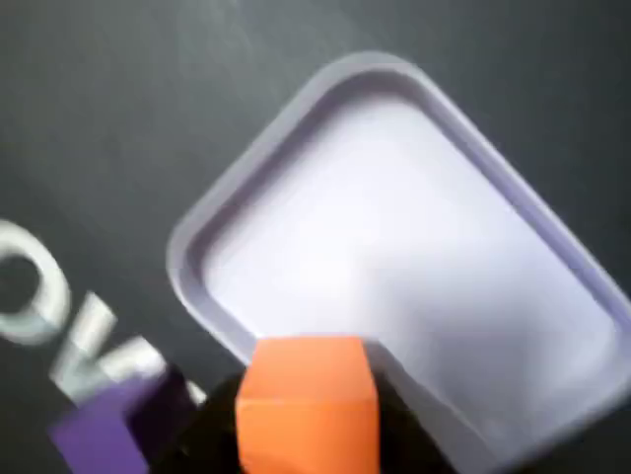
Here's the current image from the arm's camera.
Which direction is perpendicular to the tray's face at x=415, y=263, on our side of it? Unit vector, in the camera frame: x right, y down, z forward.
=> x=-0.10, y=0.23, z=-0.97
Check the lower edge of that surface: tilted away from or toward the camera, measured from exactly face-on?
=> away from the camera
